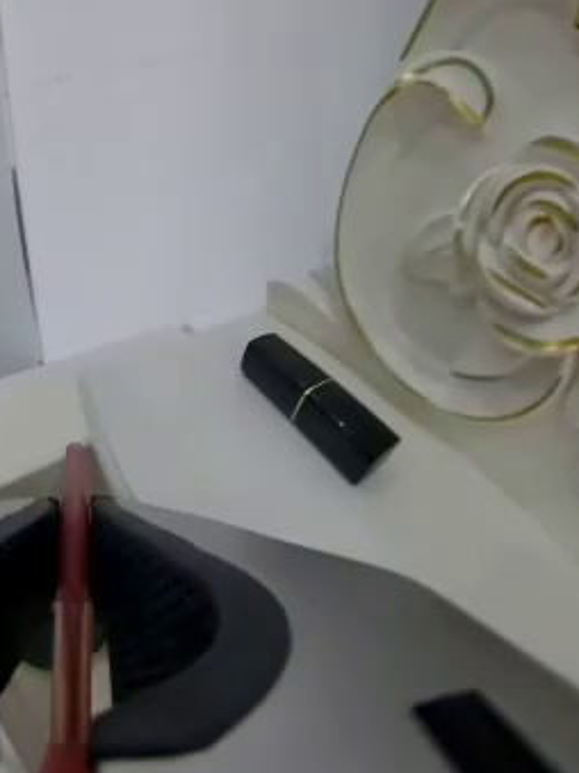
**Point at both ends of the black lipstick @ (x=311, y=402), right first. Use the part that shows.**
(x=378, y=463) and (x=245, y=347)

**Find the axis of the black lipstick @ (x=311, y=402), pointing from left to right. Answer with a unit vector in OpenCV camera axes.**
[0.71, 0.61, -0.36]

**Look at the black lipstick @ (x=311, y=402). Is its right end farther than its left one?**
no

